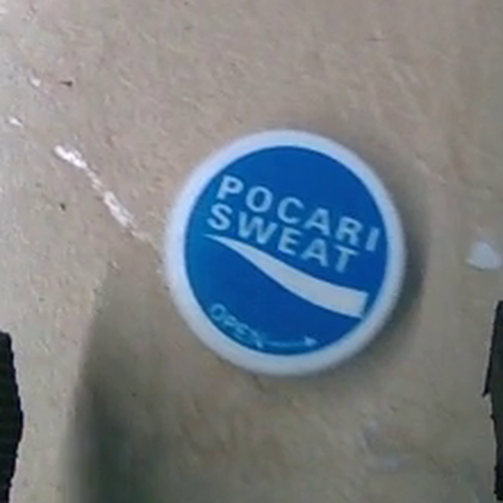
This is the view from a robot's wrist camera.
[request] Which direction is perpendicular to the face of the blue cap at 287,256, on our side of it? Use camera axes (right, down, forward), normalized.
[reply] x=0.05, y=-0.03, z=-1.00
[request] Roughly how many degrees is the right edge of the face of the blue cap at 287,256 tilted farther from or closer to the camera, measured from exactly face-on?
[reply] 5 degrees farther.
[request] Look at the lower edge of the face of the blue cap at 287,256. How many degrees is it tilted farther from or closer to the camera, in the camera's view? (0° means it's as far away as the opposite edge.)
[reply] 1 degree closer.
